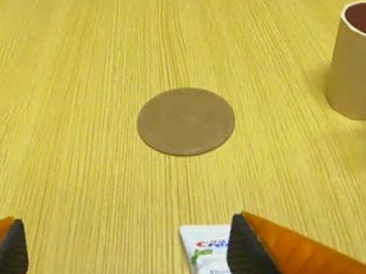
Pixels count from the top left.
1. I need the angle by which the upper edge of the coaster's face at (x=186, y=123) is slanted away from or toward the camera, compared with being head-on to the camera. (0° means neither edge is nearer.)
38 degrees away from the camera
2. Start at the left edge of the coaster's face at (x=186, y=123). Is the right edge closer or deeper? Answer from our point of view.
closer
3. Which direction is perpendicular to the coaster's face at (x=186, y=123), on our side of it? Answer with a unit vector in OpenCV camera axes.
(-0.12, -0.59, -0.80)
